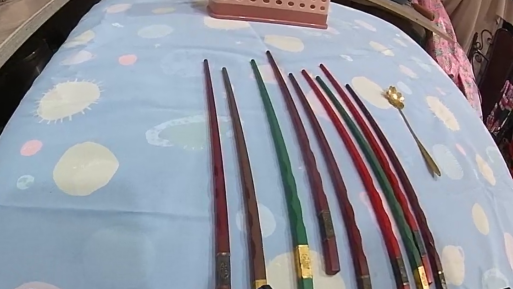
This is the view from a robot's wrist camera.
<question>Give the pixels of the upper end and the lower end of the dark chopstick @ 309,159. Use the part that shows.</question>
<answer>267,50 and 333,274</answer>
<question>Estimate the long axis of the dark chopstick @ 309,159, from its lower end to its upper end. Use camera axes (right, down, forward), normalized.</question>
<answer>[-0.13, -0.72, 0.68]</answer>
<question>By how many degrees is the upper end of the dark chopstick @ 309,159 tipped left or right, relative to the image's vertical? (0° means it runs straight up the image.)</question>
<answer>17 degrees left</answer>
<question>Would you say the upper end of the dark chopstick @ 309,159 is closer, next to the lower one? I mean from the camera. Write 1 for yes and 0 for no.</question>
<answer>0</answer>
